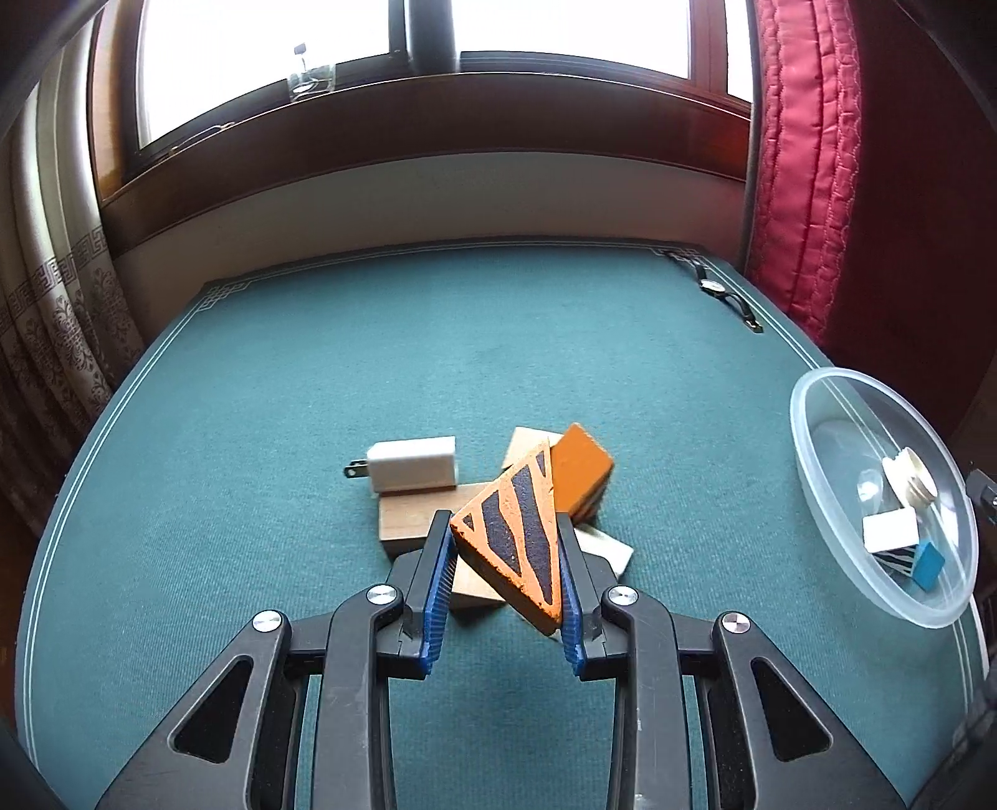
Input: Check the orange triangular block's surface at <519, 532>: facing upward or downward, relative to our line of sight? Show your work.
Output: Normal (right, down, forward): x=0.06, y=-0.72, z=-0.69
Result: up
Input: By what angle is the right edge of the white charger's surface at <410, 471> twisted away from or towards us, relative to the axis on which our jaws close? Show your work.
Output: Normal (right, down, forward): x=0.11, y=0.14, z=-0.98
Line between the fingertips: x=1.00, y=0.01, z=0.01
Result: away by 6 deg
